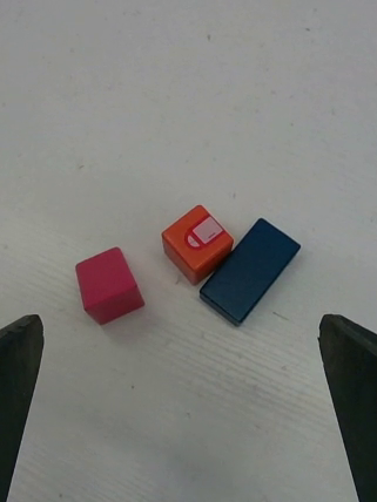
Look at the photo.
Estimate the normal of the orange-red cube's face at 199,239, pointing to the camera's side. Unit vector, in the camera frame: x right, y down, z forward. x=-0.02, y=-0.34, z=-0.94
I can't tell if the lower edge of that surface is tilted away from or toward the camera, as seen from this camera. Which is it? toward
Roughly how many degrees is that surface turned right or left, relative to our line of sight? 0 degrees
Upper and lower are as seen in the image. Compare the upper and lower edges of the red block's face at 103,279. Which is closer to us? lower
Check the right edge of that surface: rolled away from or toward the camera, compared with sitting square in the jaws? toward
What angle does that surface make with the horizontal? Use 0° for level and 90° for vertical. 42 degrees
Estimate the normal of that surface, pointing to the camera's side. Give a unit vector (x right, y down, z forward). x=-0.32, y=-0.82, z=-0.48
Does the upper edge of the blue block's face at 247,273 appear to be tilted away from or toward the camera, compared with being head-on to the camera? away
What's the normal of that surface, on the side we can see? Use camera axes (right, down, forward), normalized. x=-0.01, y=-0.34, z=-0.94
